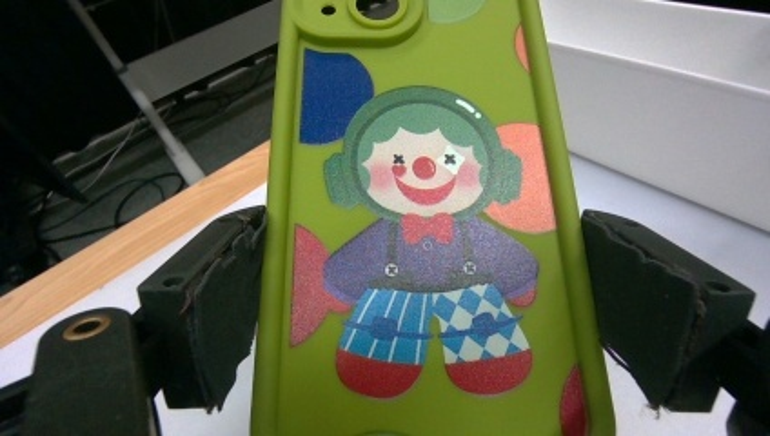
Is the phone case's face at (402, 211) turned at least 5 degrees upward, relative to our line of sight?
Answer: Yes
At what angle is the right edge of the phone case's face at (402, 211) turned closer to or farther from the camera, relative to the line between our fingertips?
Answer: Farther by 1 degree
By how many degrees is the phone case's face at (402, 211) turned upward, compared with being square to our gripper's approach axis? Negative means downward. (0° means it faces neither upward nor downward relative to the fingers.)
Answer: 35
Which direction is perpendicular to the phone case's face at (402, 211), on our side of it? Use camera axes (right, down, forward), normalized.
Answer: [0.01, -0.30, -0.95]
